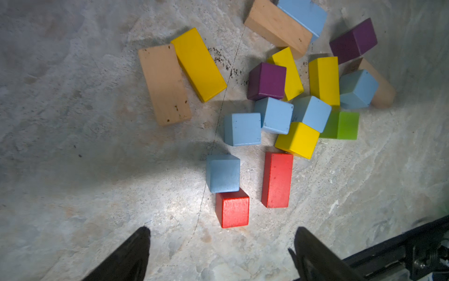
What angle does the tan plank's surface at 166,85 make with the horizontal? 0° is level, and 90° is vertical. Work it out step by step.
Normal (right, down, forward): x=0.22, y=0.08, z=-0.97
Up: x=0.25, y=0.08, z=-0.97
Result: 2°
